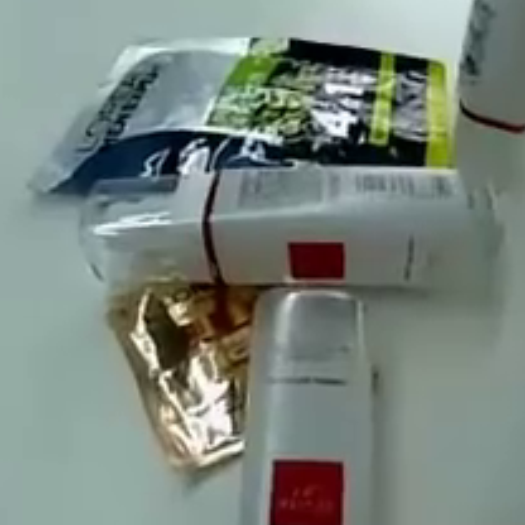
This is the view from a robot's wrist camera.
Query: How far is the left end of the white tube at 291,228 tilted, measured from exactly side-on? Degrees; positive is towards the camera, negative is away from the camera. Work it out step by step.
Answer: Ends: left 84,239; right 498,227
Axis, right to left (right, down, forward): x=-0.98, y=0.03, z=0.17
Result: -8
